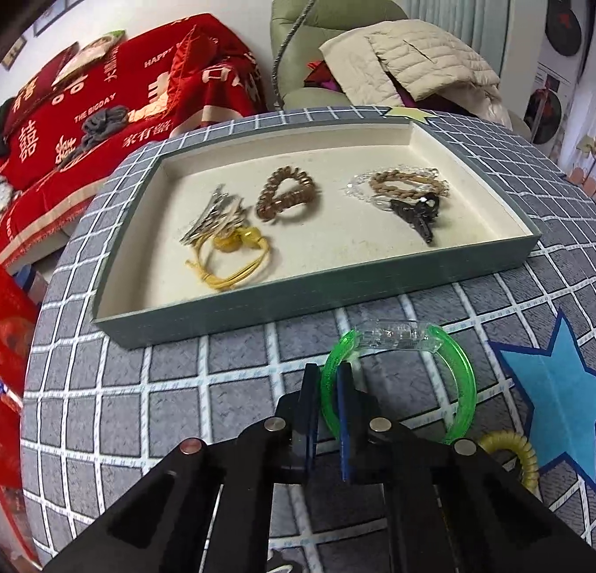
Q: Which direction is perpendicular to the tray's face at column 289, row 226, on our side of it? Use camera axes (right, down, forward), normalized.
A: x=-0.09, y=-0.61, z=-0.79
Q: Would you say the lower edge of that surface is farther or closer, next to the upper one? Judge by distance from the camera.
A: closer
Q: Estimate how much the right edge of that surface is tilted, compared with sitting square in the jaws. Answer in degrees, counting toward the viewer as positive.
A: 1
